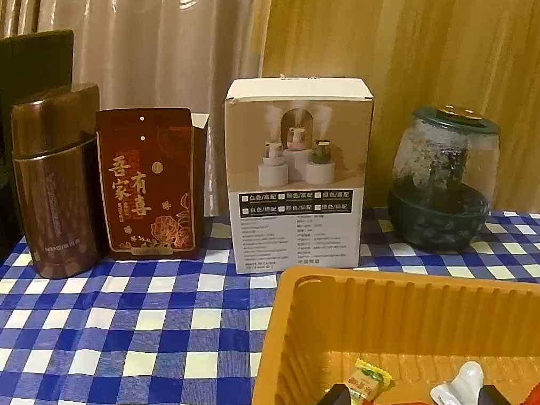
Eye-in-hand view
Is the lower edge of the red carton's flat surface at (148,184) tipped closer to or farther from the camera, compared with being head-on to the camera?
Farther.
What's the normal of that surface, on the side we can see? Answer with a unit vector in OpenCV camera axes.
(0.01, 0.40, -0.91)
